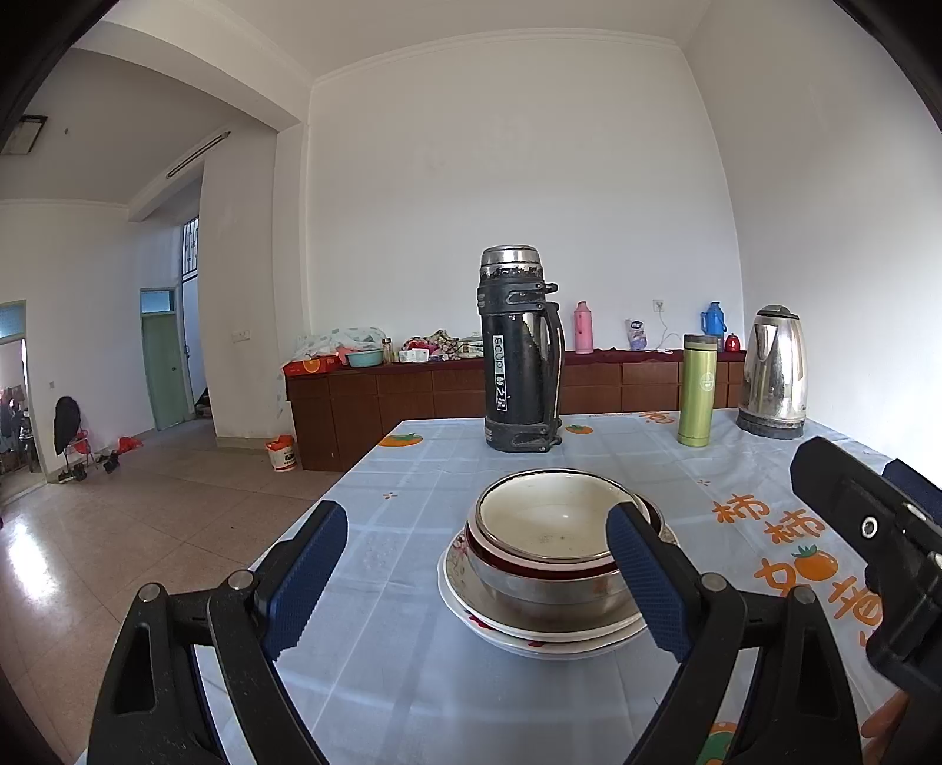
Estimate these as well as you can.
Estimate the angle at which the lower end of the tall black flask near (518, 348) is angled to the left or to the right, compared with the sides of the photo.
to the right by 3 degrees
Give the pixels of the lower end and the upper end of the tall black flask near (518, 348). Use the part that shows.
(523, 453) and (510, 244)
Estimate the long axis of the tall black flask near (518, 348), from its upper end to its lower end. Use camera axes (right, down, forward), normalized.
[0.07, 0.99, 0.15]
